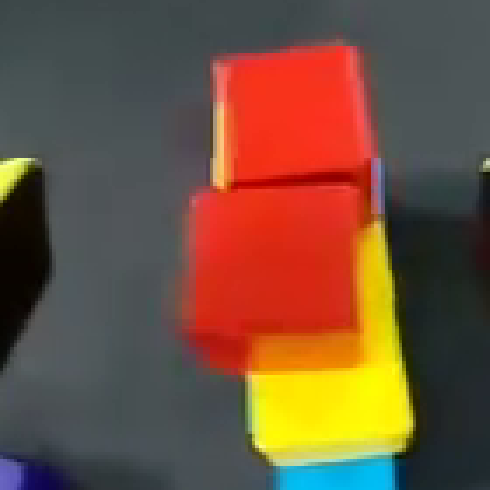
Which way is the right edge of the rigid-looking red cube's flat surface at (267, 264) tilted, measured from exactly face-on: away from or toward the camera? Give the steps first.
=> Normal (right, down, forward): (-0.16, -0.37, -0.92)
Result: Toward
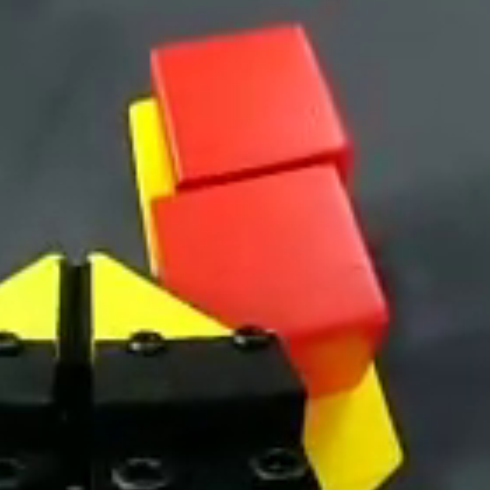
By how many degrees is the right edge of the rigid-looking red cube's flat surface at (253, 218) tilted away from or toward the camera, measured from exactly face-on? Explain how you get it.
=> Normal (right, down, forward): (-0.07, -0.65, -0.76)
Result: 5° toward
